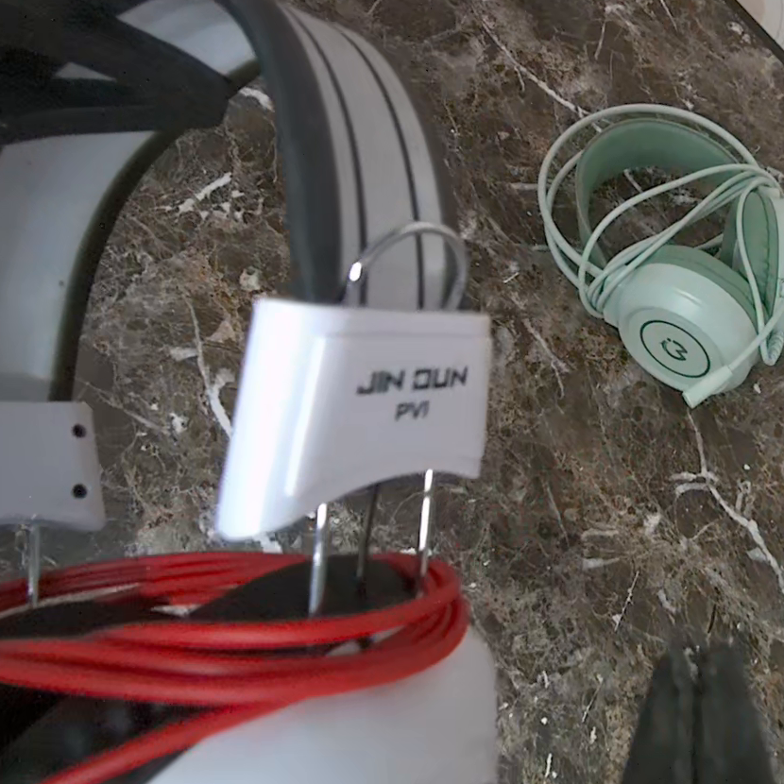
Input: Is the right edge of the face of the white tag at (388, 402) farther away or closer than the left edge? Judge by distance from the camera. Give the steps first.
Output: Normal (right, down, forward): (0.61, 0.18, -0.77)
Result: Farther away
